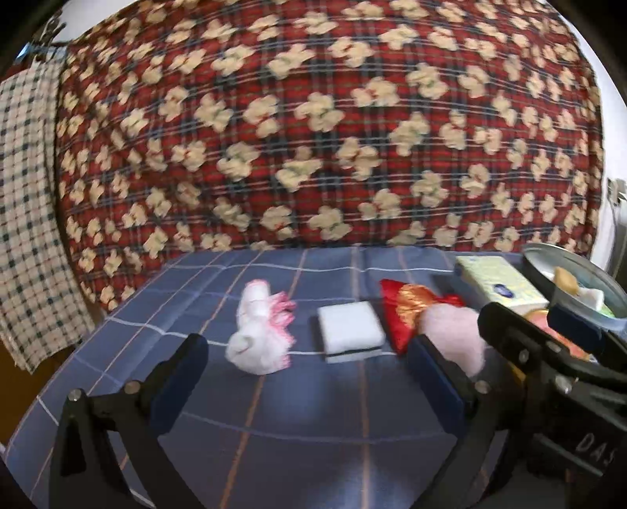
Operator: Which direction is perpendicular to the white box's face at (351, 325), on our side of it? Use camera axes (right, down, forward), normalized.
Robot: (-0.04, -0.88, -0.48)
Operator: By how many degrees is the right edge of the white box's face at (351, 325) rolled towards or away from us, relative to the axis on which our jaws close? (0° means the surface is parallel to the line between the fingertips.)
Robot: towards by 4 degrees
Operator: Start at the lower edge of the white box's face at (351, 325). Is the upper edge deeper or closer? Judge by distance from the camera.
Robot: deeper
